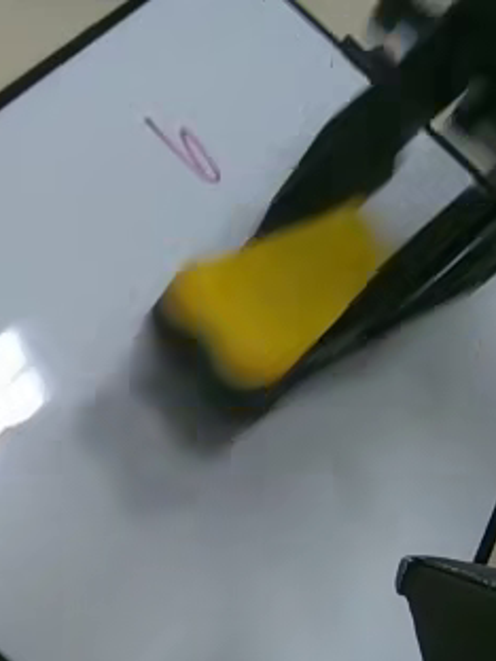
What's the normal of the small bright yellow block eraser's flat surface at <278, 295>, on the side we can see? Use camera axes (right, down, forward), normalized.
[0.53, -0.51, -0.68]
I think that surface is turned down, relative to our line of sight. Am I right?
no
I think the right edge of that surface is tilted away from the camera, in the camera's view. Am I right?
yes
